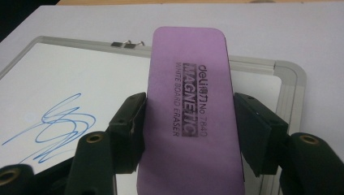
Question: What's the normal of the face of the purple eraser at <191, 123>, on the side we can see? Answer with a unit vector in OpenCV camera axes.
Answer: [-0.04, -0.41, -0.91]

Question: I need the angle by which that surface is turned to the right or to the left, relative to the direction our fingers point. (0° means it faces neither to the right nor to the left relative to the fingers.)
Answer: 4 deg left

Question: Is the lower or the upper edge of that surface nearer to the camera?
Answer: Lower

